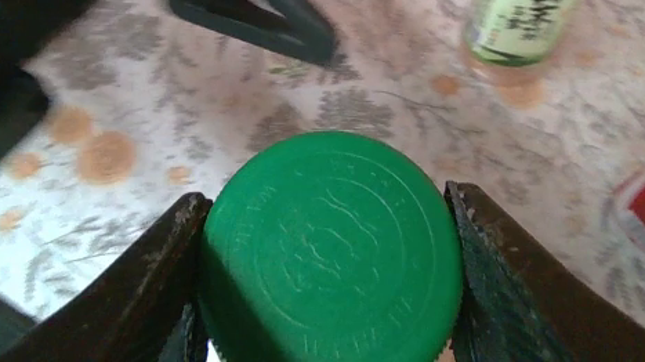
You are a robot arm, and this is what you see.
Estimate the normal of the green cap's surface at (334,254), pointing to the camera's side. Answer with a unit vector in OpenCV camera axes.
(-0.01, -0.36, -0.93)
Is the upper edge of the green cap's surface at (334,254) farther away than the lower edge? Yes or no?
yes
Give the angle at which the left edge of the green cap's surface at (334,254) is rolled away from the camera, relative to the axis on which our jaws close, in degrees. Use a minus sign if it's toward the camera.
0
